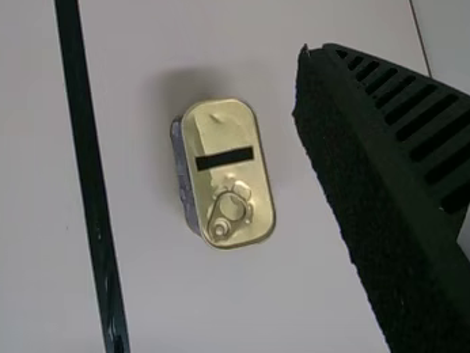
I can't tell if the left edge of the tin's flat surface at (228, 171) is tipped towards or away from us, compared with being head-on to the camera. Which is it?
Towards us
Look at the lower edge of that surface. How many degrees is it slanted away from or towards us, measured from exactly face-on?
Away from us by 1 degree
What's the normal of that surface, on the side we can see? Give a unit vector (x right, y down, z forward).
(0.33, 0.02, -0.94)
